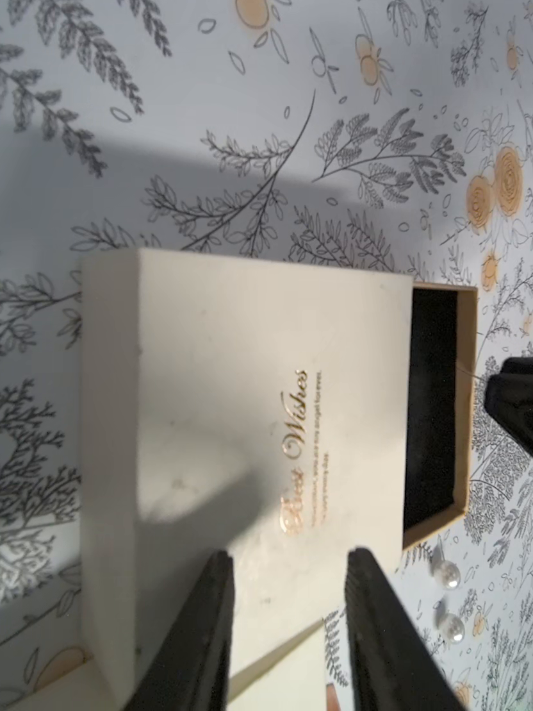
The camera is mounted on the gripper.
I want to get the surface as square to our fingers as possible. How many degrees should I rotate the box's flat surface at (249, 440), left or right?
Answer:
turn it 41 degrees left
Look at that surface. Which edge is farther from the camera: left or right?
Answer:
right
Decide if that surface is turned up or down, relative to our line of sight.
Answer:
down
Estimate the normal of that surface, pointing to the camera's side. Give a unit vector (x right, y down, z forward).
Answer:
(0.61, 0.13, -0.78)
